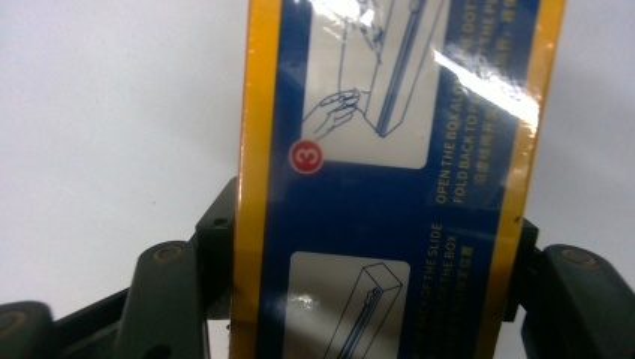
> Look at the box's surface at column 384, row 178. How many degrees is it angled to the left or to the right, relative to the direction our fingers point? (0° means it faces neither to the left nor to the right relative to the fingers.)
5° left
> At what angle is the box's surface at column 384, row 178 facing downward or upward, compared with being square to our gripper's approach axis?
8° up
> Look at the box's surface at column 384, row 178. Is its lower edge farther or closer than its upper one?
farther
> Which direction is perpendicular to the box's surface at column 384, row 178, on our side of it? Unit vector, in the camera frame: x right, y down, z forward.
[-0.07, 0.17, -0.98]
